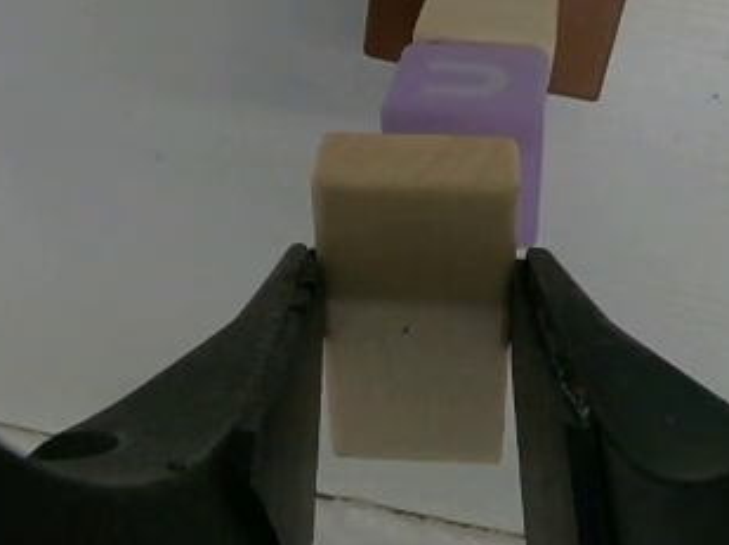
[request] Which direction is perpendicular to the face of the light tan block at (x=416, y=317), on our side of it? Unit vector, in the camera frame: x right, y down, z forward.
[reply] [-0.12, 0.59, -0.80]
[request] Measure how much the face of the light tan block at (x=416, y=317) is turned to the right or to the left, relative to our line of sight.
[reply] to the left by 5 degrees
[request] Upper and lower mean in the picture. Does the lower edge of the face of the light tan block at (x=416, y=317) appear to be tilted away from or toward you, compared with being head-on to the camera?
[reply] away from me
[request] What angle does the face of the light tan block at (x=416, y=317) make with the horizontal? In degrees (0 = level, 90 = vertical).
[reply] 6 degrees
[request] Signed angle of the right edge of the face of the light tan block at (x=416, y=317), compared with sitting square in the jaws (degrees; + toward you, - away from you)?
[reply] 4
